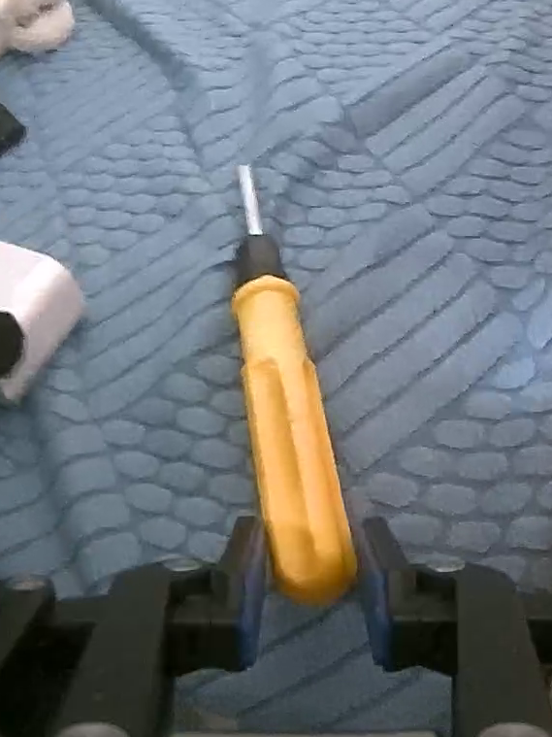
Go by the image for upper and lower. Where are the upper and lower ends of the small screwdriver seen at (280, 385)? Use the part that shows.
(244, 165) and (318, 604)
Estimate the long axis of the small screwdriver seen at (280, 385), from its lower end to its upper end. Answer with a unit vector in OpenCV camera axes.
(-0.11, -0.67, 0.74)
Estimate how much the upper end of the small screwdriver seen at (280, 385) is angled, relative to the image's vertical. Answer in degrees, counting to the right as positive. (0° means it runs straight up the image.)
-10
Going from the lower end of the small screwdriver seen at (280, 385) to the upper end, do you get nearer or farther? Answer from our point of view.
farther
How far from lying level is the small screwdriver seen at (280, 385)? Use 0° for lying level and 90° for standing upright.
15°
